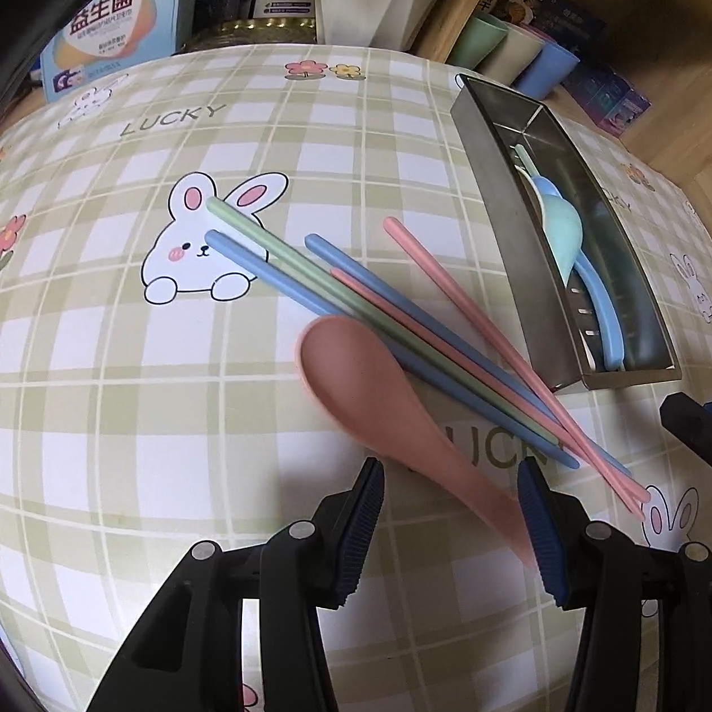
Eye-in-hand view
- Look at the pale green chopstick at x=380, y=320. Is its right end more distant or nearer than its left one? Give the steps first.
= Ends: right x=557, y=443; left x=206, y=200
Axis, left to right (right, down, forward): x=0.82, y=0.57, z=-0.11
Result: Nearer
